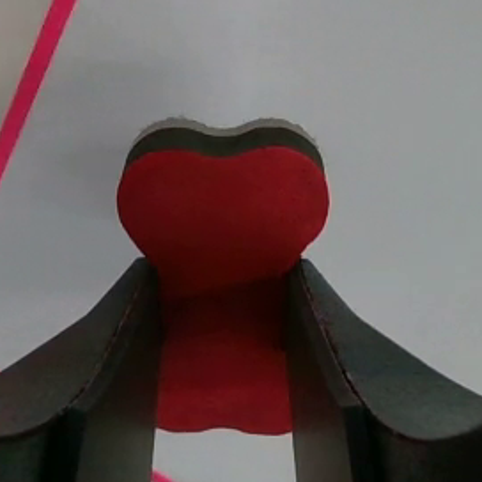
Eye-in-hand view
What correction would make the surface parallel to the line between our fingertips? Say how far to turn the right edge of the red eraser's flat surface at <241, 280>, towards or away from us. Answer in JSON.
{"turn": "none", "degrees": 0}
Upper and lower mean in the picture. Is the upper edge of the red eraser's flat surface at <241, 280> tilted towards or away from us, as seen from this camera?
towards
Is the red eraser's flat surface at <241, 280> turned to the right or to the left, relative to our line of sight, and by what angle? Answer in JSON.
{"direction": "none", "degrees": 0}
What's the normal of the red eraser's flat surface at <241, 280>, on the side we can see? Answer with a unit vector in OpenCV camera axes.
(0.00, 0.50, -0.87)
